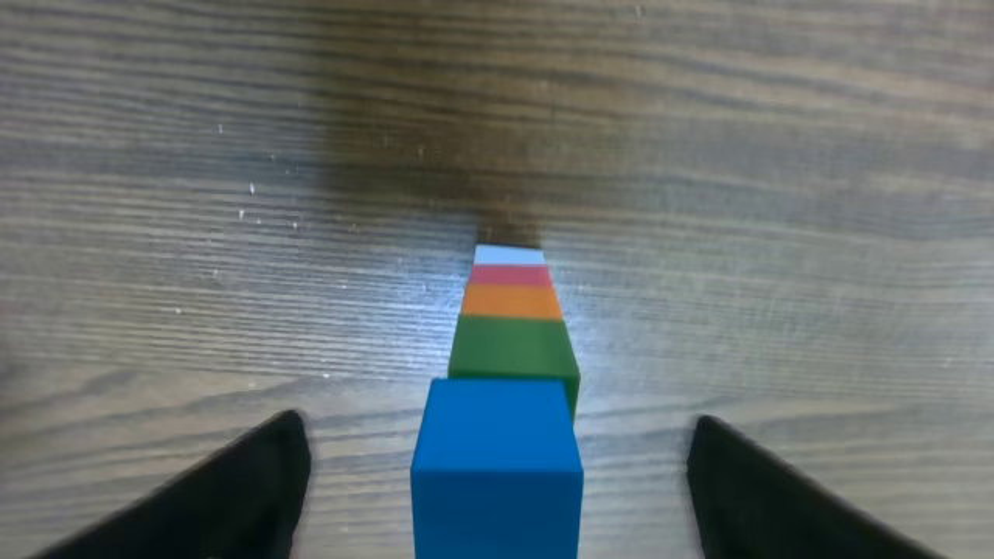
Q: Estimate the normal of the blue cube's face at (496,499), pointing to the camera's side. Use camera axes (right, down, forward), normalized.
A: (0.00, 0.24, -0.97)
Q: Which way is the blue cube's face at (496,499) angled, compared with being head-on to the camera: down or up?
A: Down.
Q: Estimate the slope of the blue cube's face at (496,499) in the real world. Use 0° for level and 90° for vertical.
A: 4°.
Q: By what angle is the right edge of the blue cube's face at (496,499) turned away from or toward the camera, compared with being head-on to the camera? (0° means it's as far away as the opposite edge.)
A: 0°.
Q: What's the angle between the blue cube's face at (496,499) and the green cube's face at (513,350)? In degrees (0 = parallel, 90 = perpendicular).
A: 82°.
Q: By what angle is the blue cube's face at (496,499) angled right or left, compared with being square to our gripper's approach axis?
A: 1° right.
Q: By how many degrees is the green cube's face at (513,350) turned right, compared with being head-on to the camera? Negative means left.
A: 2
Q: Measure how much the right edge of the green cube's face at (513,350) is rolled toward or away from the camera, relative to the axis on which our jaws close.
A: 1° toward the camera.
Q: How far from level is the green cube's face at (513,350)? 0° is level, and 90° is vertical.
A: 86°.
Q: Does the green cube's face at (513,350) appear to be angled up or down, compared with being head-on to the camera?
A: Up.
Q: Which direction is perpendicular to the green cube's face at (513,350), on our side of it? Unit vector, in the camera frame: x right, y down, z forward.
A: (0.01, -0.93, -0.37)
